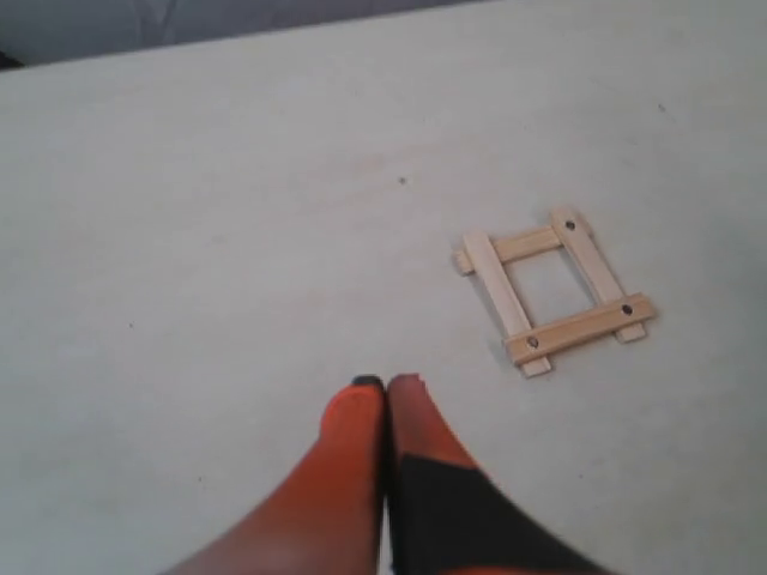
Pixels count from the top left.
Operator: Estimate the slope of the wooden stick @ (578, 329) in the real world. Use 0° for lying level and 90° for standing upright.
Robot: 1°
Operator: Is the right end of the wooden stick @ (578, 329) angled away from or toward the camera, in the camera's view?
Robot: away from the camera
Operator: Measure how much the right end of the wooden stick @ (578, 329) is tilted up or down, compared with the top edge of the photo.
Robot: 19° up
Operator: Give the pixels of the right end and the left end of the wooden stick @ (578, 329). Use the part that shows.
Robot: (651, 303) and (509, 353)
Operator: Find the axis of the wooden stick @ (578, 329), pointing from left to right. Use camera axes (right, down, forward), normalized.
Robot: x=0.93, y=-0.29, z=0.25
